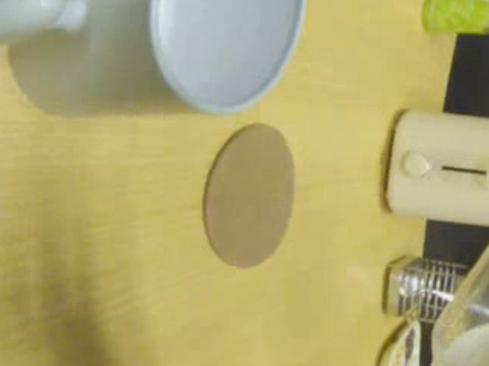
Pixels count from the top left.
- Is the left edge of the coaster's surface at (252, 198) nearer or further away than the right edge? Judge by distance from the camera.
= Nearer
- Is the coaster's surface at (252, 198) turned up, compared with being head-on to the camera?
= No
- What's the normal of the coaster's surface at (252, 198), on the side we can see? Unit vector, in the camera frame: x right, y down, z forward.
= (0.79, 0.15, -0.60)
